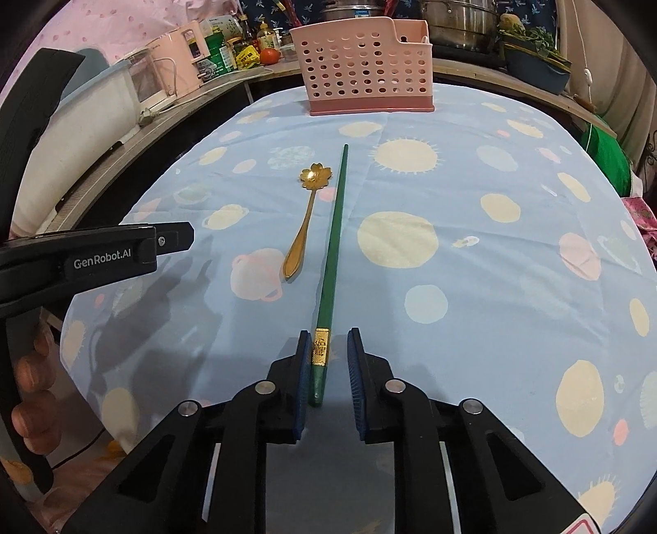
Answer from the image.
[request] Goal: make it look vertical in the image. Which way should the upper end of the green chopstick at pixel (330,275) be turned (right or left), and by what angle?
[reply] Turn it 7° left
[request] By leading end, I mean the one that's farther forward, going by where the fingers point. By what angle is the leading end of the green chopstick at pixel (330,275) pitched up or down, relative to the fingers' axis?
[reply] 40° up
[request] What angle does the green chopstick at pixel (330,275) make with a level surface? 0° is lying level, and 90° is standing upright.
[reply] 1°
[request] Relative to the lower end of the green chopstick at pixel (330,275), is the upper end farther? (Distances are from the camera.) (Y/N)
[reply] Y
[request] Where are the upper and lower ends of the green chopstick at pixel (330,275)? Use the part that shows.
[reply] (346,144) and (314,406)
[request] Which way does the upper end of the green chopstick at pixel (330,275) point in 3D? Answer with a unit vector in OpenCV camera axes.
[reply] x=0.10, y=-0.79, z=0.60
